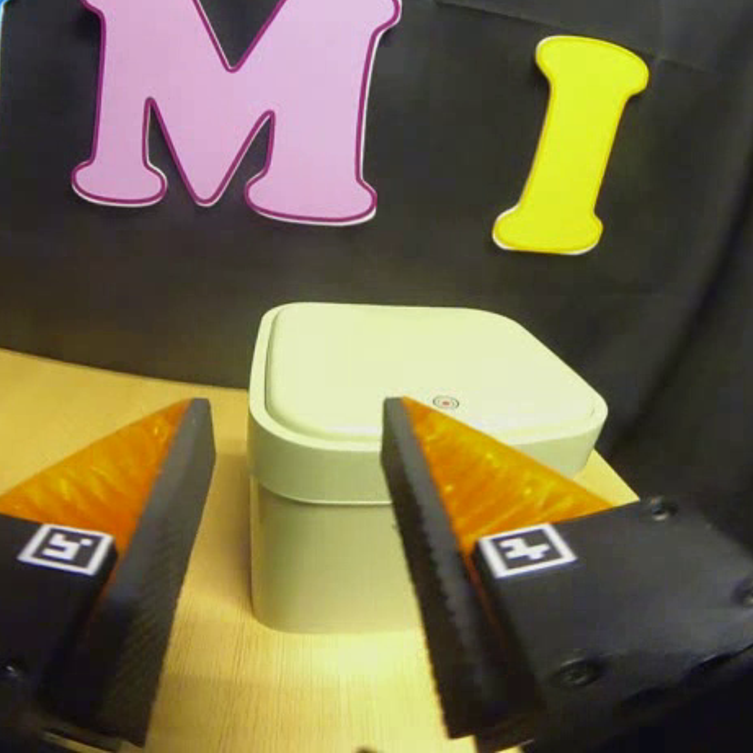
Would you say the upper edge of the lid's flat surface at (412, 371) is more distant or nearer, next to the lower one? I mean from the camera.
More distant.
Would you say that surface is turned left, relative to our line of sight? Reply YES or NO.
NO
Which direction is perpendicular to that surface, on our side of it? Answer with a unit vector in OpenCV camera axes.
(0.13, -0.86, -0.50)
